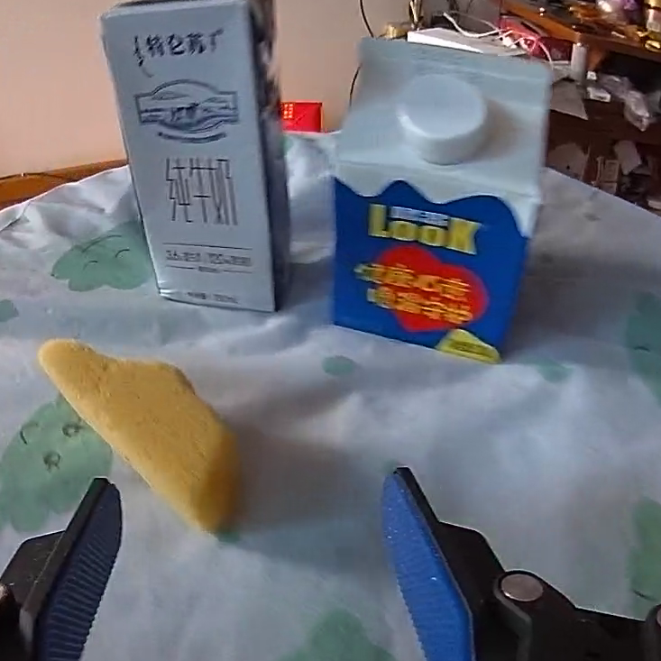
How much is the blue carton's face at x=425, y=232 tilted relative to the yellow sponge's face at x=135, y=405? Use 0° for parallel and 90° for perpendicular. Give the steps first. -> Normal (right, down, forward): [-0.30, 0.63, -0.72]
Other normal: [0.02, -0.70, -0.72]
Result: 86°.
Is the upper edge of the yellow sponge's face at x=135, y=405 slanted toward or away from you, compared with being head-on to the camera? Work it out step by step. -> Normal (right, down, forward): [0.02, -0.70, -0.72]
Result: Away from me.
